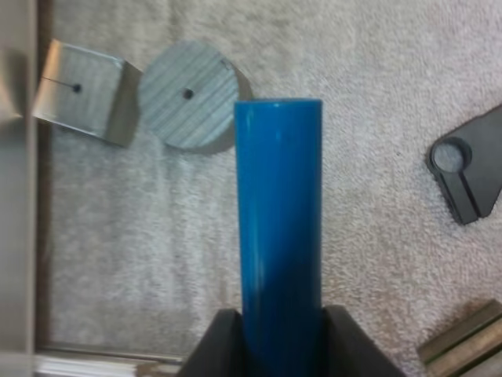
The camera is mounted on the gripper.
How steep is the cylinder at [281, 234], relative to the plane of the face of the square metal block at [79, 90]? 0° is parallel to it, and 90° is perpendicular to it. 9°
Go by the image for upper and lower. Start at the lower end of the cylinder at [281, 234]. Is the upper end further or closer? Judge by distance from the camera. Closer
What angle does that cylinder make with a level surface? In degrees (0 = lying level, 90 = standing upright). 11°
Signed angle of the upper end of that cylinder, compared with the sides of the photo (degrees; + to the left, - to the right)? -2
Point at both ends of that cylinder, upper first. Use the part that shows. [284, 99] and [277, 376]
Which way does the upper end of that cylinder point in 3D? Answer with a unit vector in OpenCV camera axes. [0.01, -0.99, -0.17]
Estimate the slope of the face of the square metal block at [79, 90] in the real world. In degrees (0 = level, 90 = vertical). 1°
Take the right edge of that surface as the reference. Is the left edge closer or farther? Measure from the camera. Farther
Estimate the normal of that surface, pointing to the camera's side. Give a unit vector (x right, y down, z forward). [-0.25, 0.00, -0.97]
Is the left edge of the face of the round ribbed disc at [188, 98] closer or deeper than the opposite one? Deeper
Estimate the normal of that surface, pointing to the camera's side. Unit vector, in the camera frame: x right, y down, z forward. [-0.25, 0.01, -0.97]
